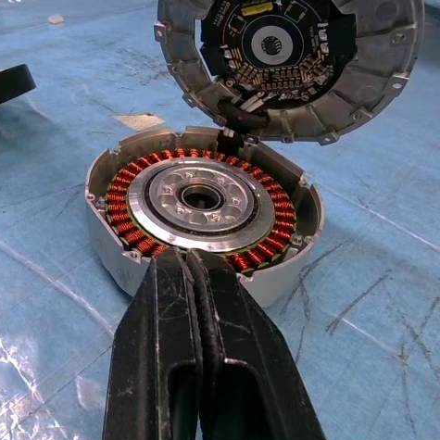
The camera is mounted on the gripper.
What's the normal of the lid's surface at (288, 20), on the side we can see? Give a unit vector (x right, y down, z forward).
(-0.43, 0.70, -0.57)

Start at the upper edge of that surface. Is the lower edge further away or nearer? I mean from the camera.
Further away

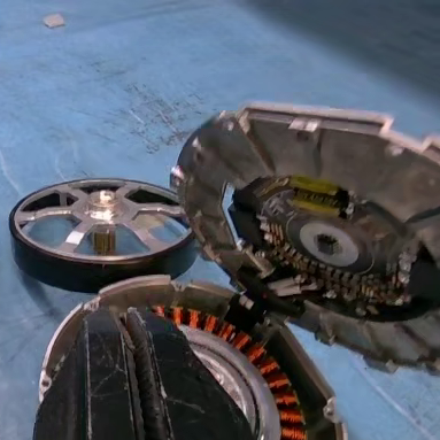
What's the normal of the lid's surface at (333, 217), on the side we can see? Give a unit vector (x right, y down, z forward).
(-0.52, 0.69, -0.50)

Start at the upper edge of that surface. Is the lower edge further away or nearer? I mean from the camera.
Further away

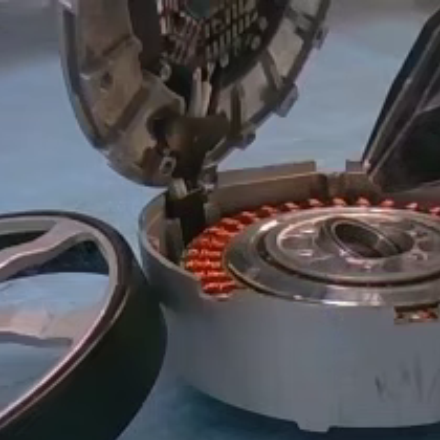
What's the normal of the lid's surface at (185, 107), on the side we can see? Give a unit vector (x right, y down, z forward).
(0.84, 0.25, -0.49)

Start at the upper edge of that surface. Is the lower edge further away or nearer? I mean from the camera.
Further away

